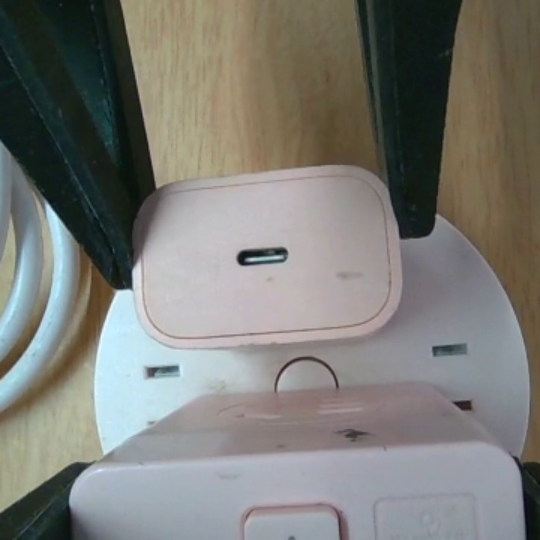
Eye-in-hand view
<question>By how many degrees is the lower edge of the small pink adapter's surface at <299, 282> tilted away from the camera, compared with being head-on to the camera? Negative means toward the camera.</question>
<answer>-7</answer>
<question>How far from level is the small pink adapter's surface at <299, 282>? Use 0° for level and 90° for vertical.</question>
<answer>2°</answer>
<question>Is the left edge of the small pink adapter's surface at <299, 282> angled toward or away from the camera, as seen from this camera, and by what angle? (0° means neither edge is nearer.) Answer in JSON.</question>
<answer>{"direction": "away", "degrees": 6}</answer>
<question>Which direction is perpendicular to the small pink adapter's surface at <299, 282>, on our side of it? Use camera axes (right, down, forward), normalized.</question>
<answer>(-0.16, -0.14, -0.98)</answer>
